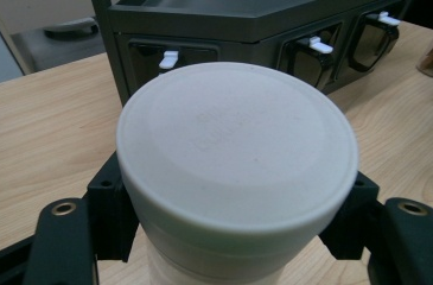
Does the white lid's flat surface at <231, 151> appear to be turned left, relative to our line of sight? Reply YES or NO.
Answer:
NO
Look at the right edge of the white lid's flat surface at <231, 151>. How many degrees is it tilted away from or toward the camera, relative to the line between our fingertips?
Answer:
away by 2 degrees
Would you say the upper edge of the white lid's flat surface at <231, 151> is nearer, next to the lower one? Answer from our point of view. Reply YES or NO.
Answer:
NO
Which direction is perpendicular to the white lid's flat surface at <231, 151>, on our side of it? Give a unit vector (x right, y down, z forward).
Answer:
[0.10, -0.65, -0.75]
